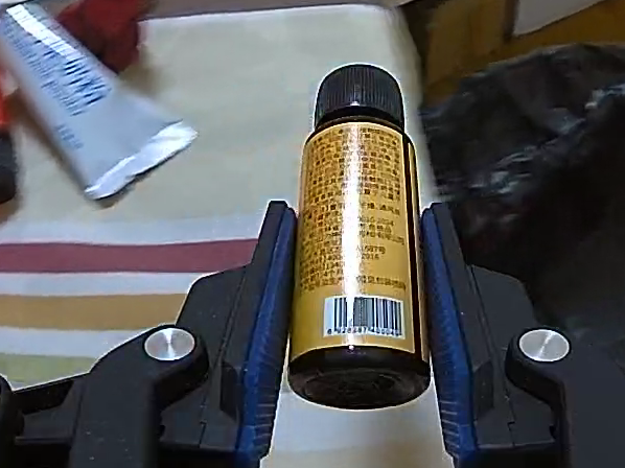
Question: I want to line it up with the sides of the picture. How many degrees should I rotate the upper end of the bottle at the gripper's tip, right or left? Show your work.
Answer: Ends: upper (x=363, y=64); lower (x=353, y=409)
Result: Turn it 2° left.

